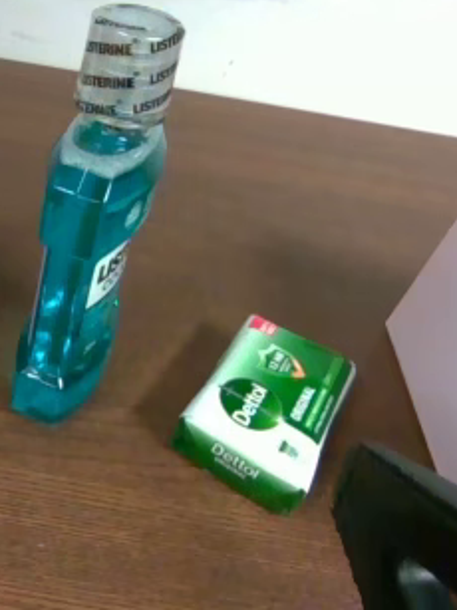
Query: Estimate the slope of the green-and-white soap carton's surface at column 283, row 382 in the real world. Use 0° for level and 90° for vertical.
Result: 2°.
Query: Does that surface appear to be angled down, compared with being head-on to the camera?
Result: Nope.
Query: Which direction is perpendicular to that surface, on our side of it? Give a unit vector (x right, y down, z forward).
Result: x=0.28, y=-0.72, z=-0.63
